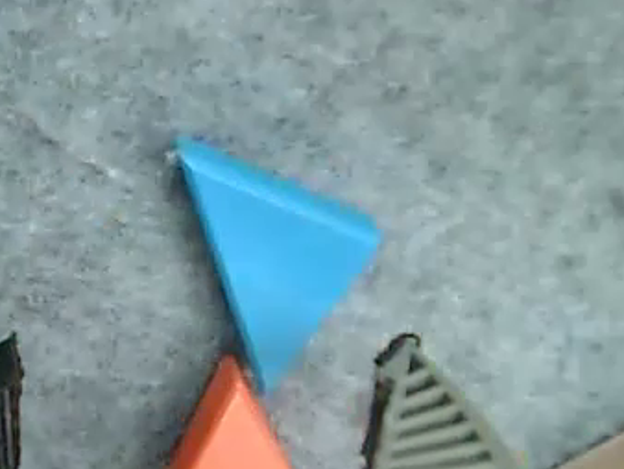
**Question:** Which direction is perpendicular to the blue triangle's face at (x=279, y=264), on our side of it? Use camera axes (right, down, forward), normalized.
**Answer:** x=0.25, y=0.43, z=-0.87

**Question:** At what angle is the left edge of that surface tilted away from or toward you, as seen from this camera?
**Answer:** 14° toward me

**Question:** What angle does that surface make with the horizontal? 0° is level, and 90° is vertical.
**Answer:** 1°

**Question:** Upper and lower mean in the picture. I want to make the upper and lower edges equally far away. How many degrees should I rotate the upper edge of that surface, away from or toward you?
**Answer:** Turn it 28° away from me

